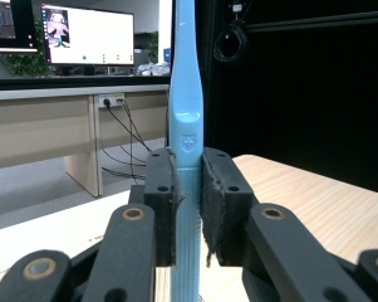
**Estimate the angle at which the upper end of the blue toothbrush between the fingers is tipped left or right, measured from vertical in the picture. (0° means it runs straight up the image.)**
1 degree left

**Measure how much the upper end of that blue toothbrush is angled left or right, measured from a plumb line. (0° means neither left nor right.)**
5 degrees left

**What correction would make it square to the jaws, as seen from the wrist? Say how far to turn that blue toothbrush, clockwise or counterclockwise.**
turn it 2 degrees clockwise

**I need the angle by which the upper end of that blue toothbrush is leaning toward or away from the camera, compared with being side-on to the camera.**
10 degrees toward

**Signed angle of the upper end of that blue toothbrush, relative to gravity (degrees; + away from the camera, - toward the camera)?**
10

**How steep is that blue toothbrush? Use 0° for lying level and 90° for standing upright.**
79 degrees

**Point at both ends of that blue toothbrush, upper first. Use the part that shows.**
(184, 0) and (191, 301)

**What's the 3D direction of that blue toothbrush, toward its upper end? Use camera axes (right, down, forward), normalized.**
(-0.02, -0.99, -0.14)

